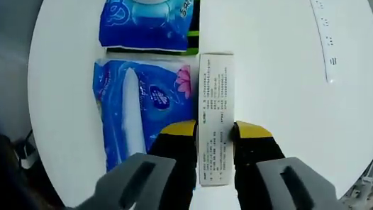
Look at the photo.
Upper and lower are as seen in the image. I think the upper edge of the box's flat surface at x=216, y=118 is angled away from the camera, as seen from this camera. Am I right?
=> yes
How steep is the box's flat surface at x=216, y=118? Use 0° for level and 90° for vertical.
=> 23 degrees
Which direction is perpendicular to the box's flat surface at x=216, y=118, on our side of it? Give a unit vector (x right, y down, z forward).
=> [-0.10, -0.25, -0.96]
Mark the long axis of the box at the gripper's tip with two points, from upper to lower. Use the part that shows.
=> x=218, y=54 and x=214, y=185
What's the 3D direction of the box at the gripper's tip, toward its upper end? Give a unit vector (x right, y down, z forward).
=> [0.10, -0.97, 0.21]
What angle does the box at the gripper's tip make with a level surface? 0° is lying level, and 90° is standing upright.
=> 19 degrees
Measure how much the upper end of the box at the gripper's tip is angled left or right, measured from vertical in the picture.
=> right by 2 degrees
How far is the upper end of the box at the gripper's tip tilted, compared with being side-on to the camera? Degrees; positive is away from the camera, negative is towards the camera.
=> 8
